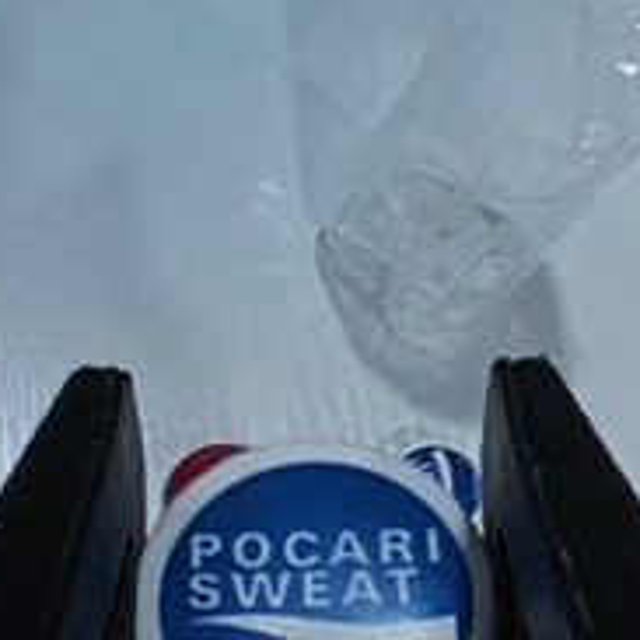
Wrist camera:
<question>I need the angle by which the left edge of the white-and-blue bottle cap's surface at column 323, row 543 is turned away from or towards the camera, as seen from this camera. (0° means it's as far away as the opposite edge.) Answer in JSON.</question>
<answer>{"direction": "towards", "degrees": 6}</answer>
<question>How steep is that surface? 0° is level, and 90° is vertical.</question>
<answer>6 degrees.</answer>
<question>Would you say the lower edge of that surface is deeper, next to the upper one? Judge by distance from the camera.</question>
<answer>No.</answer>
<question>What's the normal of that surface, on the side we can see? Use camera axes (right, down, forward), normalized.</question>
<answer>[0.10, -0.34, -0.94]</answer>
